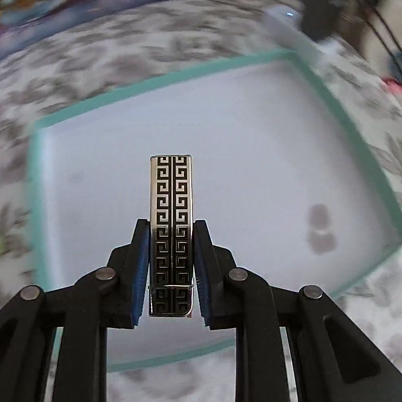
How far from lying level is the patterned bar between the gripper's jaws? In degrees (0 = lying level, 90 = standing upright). 9 degrees.
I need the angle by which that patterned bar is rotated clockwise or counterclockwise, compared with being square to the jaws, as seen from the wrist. CCW by 1 degree.
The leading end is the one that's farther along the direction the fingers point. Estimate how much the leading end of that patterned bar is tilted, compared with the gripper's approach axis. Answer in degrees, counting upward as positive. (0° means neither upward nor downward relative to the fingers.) 55
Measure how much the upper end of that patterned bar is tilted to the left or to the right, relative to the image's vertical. Left by 1 degree.
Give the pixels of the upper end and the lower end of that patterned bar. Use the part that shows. <170, 155> and <171, 316>
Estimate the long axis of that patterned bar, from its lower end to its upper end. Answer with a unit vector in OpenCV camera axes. x=-0.04, y=-0.98, z=0.18
